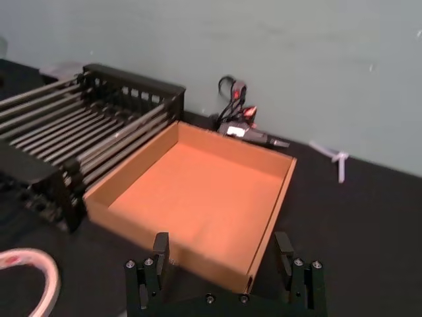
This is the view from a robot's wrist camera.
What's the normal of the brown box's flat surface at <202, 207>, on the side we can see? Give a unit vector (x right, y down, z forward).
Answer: [0.08, -0.80, -0.60]
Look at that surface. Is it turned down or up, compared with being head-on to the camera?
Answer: up
